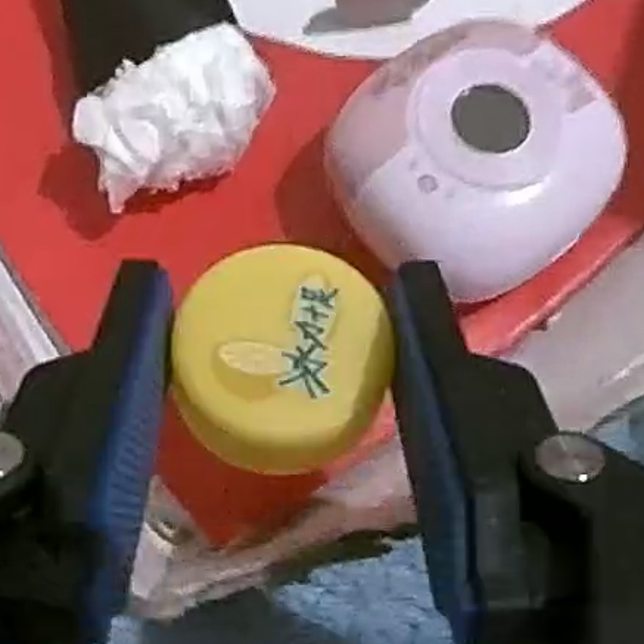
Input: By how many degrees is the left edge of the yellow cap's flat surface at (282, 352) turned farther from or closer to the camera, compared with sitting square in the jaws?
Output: 1° farther from the camera
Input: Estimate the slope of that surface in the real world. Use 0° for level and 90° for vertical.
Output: 11°
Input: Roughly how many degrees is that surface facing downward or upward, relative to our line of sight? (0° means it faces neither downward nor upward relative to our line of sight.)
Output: 20° upward
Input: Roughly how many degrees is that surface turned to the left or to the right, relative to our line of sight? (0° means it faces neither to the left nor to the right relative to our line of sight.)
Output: 0°
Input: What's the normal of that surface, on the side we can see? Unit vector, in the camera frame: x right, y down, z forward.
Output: (0.04, -0.38, -0.93)
